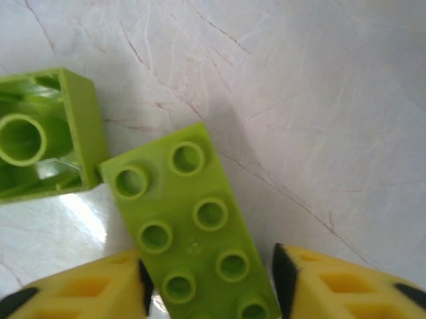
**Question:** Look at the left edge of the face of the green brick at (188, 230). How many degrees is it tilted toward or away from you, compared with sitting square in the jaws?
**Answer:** toward me by 3 deg

